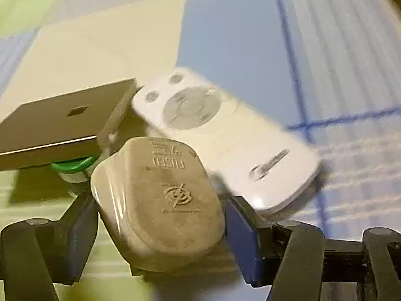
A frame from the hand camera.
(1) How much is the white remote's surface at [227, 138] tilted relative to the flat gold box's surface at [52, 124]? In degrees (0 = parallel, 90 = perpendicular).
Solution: 20 degrees
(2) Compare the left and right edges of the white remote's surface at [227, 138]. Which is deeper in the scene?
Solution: the left edge
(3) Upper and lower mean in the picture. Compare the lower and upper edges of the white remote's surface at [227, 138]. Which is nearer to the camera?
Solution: the lower edge
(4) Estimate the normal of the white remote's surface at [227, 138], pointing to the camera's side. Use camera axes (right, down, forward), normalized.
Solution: (-0.22, -0.62, -0.75)
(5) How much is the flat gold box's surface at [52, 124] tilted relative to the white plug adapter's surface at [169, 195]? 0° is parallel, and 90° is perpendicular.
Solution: 34 degrees
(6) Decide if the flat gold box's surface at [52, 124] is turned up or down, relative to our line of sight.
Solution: up
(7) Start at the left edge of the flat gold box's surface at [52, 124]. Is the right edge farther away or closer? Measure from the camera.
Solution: closer
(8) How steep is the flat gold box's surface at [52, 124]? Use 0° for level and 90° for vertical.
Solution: 20 degrees
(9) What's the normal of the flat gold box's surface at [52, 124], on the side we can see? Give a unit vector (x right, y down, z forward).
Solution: (-0.23, -0.85, -0.48)
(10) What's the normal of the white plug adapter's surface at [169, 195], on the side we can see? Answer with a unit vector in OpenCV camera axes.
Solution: (0.26, -0.64, -0.72)
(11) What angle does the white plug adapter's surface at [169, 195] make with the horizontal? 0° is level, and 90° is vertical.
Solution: 29 degrees
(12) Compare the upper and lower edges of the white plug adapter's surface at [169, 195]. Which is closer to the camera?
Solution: the lower edge
